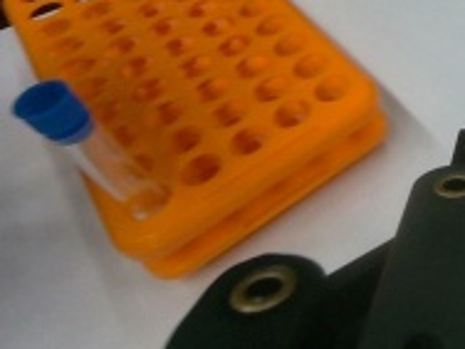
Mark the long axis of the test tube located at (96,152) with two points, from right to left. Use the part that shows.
(156,210) and (28,89)

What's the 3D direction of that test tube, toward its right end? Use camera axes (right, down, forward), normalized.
(0.26, 0.43, 0.87)

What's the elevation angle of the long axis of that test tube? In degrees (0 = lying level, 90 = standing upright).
76°

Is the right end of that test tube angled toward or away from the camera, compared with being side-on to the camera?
away from the camera

